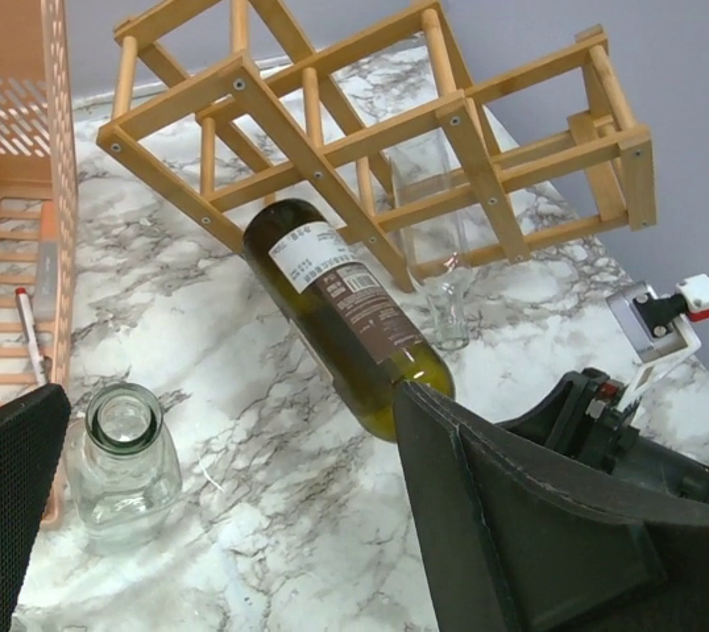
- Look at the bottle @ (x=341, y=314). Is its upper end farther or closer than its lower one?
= Farther.
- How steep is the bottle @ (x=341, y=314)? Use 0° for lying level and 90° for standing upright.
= 8 degrees.
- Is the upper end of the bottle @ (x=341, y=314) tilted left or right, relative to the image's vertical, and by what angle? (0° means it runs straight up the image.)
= 35 degrees left.
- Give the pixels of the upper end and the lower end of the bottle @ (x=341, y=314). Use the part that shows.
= (x=266, y=207) and (x=419, y=424)
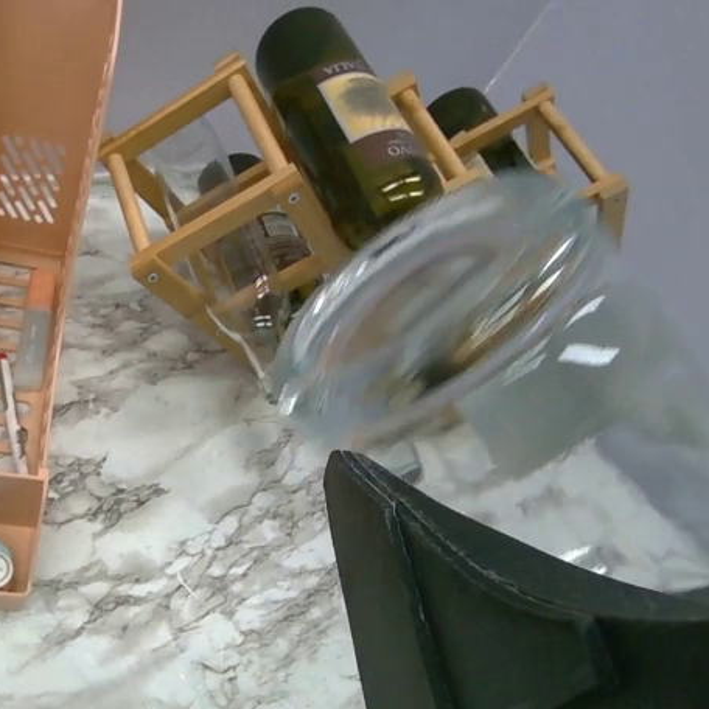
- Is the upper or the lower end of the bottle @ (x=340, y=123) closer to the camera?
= Lower.
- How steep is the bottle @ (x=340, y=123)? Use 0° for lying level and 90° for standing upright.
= 1 degree.
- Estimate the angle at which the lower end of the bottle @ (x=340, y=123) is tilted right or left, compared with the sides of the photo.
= 32 degrees right.
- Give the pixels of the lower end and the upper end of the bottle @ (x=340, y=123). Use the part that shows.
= (x=402, y=220) and (x=276, y=20)
